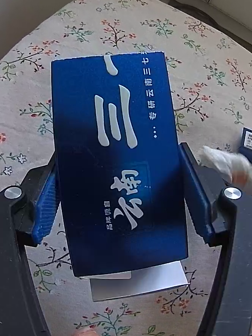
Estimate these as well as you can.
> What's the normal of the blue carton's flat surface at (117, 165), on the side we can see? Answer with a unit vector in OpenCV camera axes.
[0.14, 0.06, -0.99]
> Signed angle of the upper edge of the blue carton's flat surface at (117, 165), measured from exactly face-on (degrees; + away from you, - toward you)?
-3
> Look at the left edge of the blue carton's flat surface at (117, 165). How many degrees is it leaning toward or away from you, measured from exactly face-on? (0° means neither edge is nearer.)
6 degrees toward me
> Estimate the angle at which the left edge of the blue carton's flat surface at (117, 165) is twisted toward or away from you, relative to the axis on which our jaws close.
7 degrees toward me
